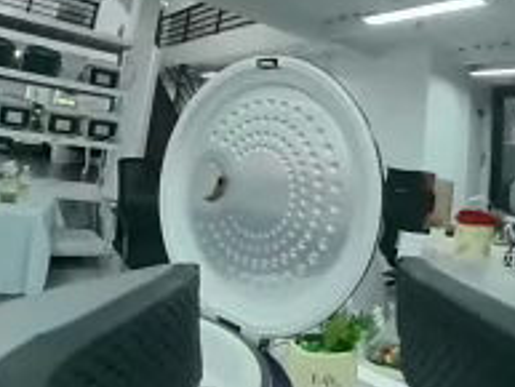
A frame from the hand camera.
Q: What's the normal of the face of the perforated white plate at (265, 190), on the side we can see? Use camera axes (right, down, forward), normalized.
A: x=-0.63, y=-0.01, z=-0.78
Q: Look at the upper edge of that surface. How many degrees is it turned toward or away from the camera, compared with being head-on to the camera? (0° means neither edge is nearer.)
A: away from the camera by 1°
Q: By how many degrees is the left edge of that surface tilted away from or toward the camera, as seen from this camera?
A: away from the camera by 38°
